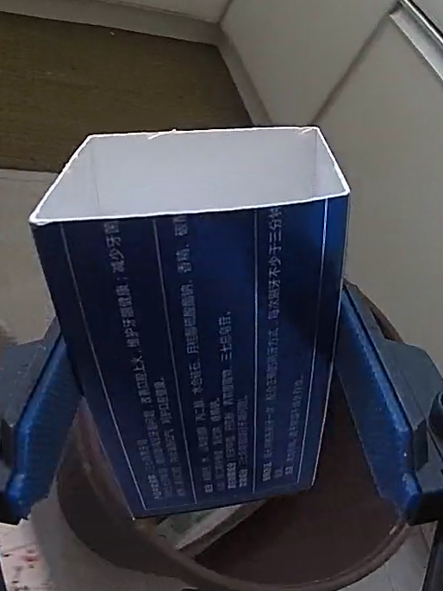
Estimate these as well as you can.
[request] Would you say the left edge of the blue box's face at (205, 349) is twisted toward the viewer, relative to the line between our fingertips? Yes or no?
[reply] yes
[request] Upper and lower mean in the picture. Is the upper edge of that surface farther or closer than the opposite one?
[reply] closer
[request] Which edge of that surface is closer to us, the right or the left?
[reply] left
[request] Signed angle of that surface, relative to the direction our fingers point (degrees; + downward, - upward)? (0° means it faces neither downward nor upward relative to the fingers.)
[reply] 1
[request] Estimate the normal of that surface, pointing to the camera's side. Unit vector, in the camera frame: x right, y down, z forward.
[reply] (0.18, 0.49, -0.85)
